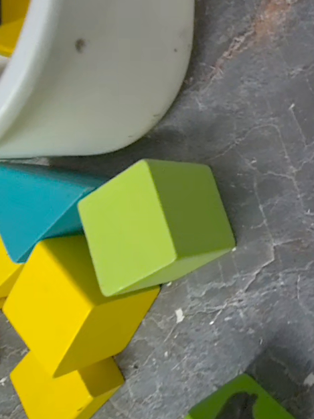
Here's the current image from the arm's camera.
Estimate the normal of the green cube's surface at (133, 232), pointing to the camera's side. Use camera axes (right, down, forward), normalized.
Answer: [-0.67, 0.03, -0.75]
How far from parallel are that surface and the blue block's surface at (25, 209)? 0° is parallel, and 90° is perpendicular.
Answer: 1 degree
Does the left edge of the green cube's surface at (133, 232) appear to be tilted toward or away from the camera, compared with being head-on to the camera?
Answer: away
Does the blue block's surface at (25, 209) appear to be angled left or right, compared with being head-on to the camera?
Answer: left
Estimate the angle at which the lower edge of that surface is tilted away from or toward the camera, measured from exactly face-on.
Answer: away by 1 degree
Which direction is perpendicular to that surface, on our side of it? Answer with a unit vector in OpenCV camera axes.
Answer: [-0.67, 0.02, -0.74]
